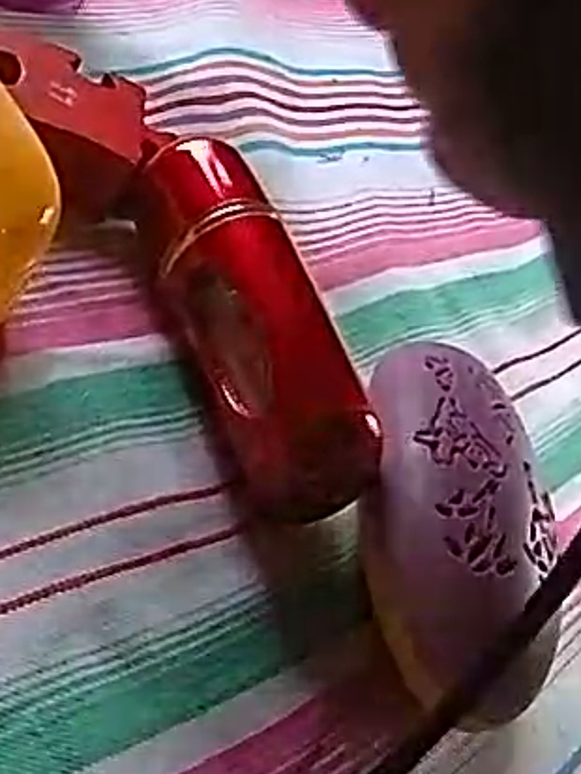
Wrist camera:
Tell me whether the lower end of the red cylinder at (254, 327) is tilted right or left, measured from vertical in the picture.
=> Right.
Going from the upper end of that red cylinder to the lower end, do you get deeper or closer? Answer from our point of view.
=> Closer.
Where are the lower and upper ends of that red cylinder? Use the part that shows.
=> (327, 516) and (166, 144)
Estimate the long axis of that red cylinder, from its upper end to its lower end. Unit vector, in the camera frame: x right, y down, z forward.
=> [0.37, 0.79, -0.49]
